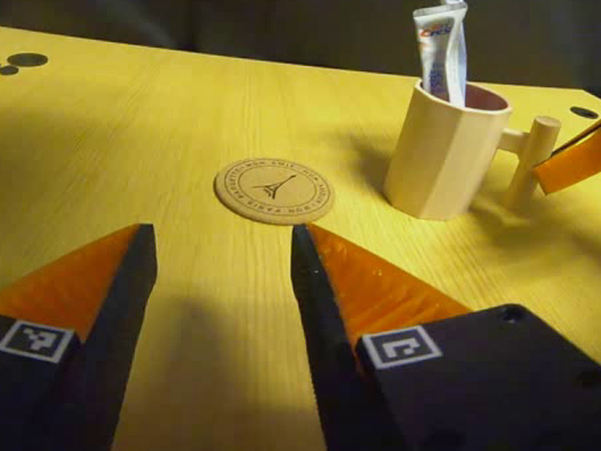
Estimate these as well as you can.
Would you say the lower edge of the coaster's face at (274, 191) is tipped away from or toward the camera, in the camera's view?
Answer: Toward.
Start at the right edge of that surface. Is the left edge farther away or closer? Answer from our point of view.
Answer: Closer.
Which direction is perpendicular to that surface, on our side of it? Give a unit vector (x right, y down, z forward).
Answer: [0.20, -0.74, -0.65]
